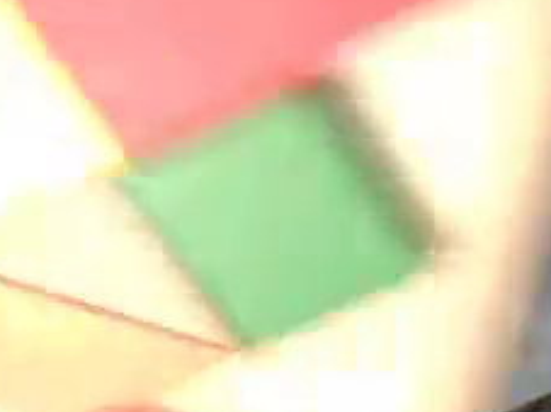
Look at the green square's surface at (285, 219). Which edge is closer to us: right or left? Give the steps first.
Normal (right, down, forward): x=-0.33, y=0.40, z=-0.86
Result: right
